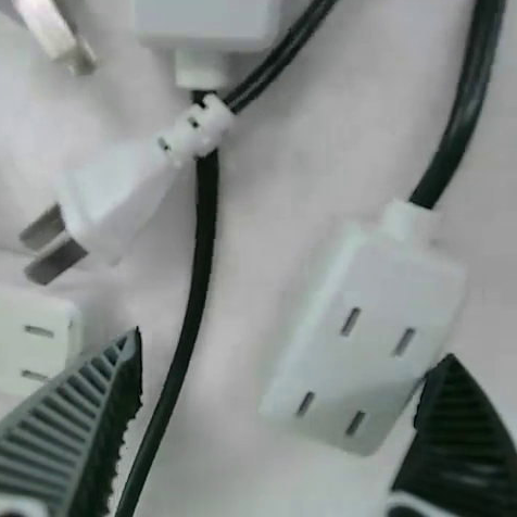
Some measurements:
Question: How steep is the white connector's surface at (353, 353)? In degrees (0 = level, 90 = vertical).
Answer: 3°

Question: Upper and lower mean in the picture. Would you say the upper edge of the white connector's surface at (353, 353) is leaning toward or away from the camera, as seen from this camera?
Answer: toward

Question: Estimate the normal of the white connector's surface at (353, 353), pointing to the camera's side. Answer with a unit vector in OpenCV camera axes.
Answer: x=0.02, y=0.28, z=-0.96

